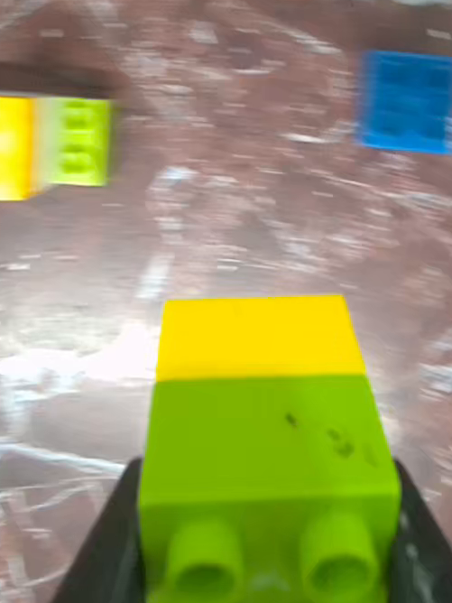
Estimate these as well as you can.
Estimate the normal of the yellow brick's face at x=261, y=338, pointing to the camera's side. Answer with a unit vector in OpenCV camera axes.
x=-0.04, y=-0.82, z=-0.57
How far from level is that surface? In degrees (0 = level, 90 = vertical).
73 degrees
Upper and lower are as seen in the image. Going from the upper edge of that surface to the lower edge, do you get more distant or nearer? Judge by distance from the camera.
Nearer
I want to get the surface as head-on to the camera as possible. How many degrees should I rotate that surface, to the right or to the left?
Turn it 1 degree to the right
